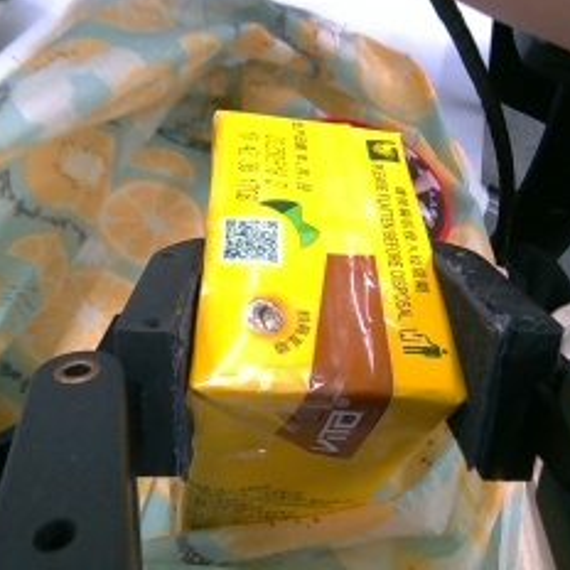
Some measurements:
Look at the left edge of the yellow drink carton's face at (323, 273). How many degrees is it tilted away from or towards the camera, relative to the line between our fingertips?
7 degrees towards.

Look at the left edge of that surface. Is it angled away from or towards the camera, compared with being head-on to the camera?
Towards.

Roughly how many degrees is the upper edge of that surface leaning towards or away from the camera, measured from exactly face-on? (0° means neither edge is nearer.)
38 degrees away.

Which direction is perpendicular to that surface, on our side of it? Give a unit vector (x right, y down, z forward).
[0.16, -0.58, -0.80]

